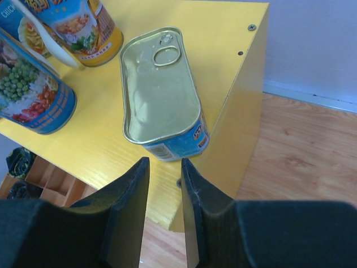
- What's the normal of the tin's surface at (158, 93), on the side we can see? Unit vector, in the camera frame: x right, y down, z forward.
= (-0.30, -0.40, -0.87)
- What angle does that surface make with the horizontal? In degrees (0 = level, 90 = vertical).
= 1 degree
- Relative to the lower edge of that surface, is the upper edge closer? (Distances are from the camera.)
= Nope
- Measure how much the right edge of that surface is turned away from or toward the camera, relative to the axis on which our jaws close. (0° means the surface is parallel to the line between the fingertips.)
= 18 degrees toward
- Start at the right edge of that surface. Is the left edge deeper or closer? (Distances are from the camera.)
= Deeper
